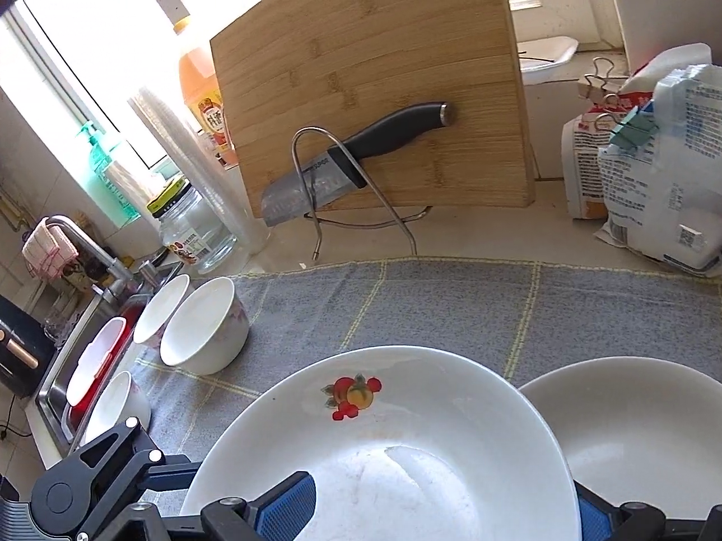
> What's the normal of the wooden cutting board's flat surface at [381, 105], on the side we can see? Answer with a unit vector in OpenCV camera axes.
(-0.65, 0.41, -0.65)
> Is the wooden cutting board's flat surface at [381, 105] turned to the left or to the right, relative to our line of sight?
To the left.
